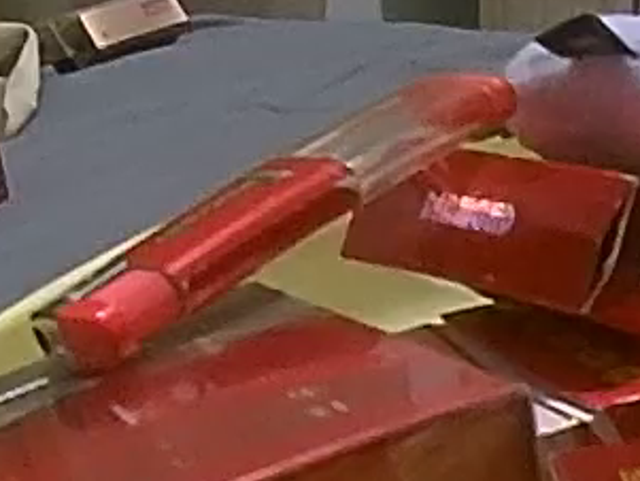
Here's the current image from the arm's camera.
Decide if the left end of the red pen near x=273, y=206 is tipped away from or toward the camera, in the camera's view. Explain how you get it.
Ends: left x=52, y=357; right x=507, y=77
Axis, right to left (right, down, forward): x=-0.63, y=0.43, z=-0.65
Result: toward
